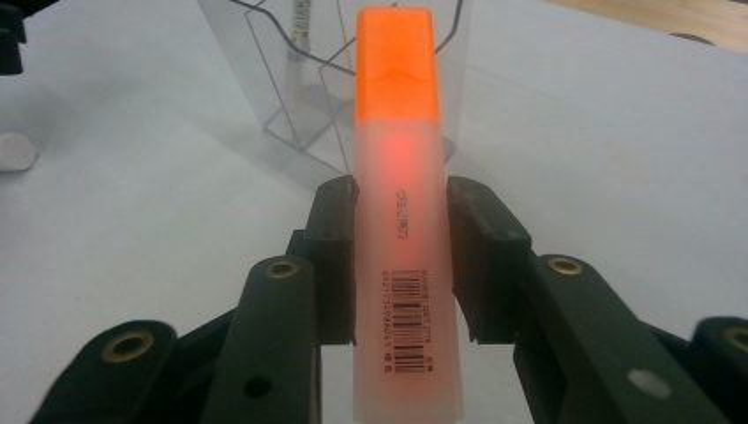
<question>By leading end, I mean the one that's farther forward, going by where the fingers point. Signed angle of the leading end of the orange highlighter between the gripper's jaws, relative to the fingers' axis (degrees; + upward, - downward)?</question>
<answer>56</answer>
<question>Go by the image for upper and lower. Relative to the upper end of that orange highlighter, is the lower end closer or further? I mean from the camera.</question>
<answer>closer</answer>
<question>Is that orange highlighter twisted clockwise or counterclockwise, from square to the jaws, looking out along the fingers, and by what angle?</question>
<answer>2° CCW</answer>
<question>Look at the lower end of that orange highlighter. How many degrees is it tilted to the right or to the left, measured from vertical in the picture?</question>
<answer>2° right</answer>
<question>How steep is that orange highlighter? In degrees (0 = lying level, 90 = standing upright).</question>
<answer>17°</answer>
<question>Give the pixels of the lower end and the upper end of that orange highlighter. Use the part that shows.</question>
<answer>x=409, y=423 and x=392, y=6</answer>
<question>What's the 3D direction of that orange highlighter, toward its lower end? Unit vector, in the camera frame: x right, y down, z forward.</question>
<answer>[0.02, 0.96, -0.27]</answer>
